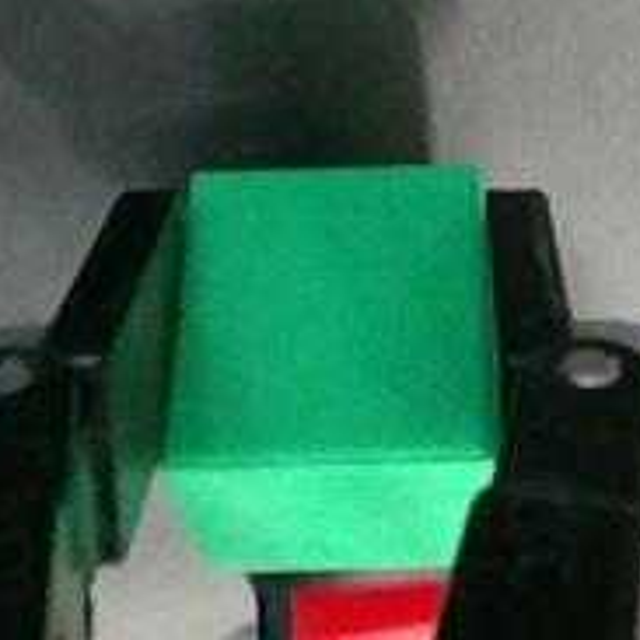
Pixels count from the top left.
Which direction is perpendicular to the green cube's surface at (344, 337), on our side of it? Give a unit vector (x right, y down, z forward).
x=-0.11, y=-0.43, z=-0.90
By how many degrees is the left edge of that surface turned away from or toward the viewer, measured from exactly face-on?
6° away from the viewer
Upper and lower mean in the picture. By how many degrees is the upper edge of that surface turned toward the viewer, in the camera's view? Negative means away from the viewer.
-25
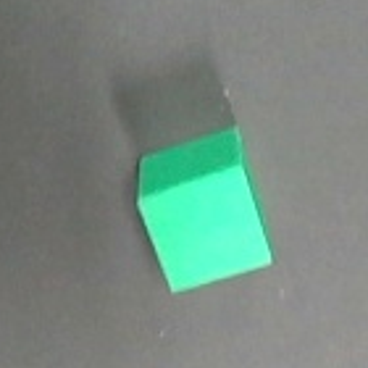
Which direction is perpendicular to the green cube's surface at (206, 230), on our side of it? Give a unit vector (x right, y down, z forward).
x=-0.05, y=0.33, z=-0.94
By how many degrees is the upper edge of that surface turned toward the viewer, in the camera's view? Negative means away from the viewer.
22
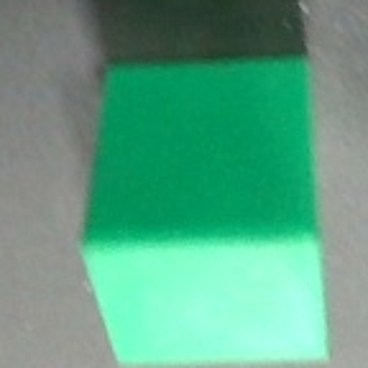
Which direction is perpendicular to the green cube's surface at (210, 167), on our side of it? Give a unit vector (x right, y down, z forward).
x=-0.09, y=-0.60, z=-0.80
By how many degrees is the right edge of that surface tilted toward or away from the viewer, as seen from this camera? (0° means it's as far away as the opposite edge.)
5° toward the viewer
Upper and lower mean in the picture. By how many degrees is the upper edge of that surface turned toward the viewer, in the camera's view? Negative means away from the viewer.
-38
